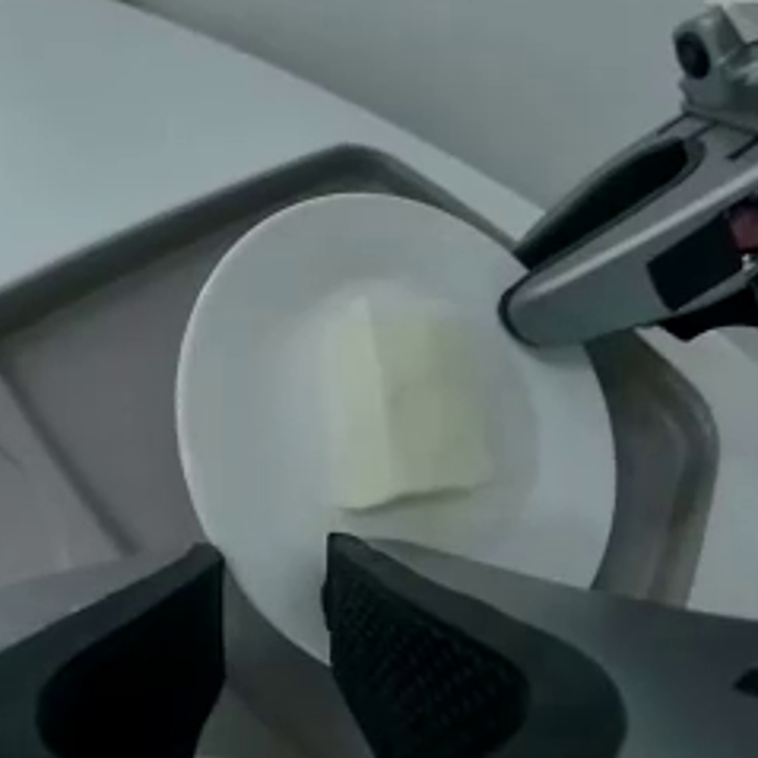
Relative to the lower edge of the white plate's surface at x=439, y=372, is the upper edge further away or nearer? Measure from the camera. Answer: Further away.
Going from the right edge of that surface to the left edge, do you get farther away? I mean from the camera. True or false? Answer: False.
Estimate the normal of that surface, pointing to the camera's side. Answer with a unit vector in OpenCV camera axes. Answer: [0.51, -0.32, -0.80]
